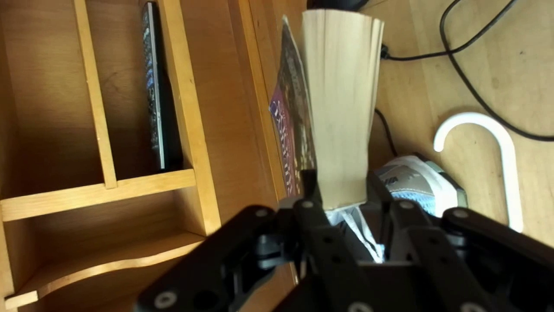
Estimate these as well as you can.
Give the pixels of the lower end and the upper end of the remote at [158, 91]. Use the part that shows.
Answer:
[170, 171] and [145, 1]
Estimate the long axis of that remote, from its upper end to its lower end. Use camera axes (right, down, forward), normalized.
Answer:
(0.15, 0.99, -0.04)
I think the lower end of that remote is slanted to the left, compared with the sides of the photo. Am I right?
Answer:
no
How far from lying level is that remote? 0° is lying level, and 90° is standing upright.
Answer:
2°
